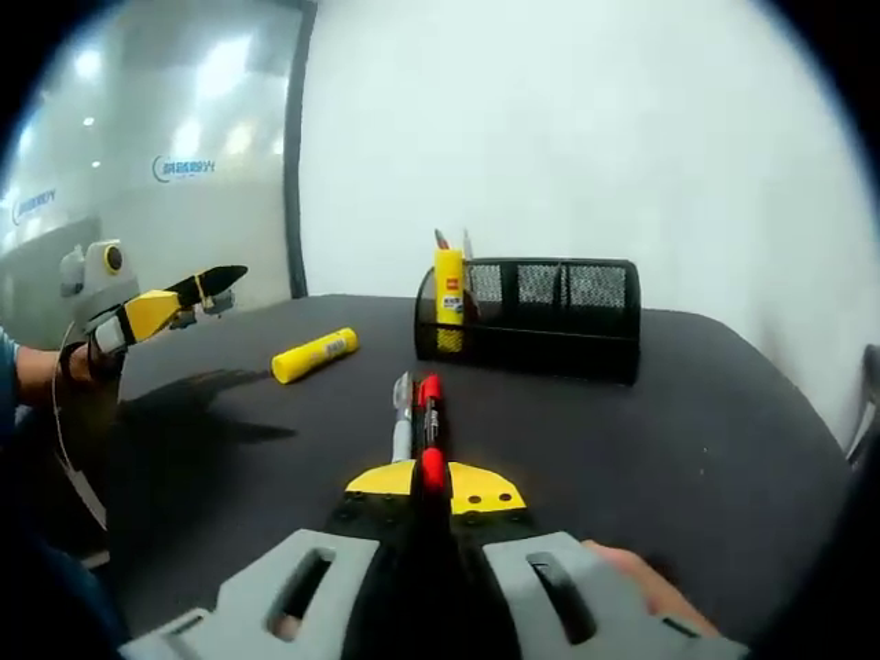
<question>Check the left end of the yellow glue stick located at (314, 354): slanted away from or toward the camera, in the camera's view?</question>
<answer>Toward.</answer>
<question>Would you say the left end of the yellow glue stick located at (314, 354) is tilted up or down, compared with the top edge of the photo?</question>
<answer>Down.</answer>
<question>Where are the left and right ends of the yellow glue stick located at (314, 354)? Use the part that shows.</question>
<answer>(273, 373) and (355, 335)</answer>
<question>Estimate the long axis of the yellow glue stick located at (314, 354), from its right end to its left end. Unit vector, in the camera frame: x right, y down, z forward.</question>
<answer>[-0.46, 0.29, -0.84]</answer>
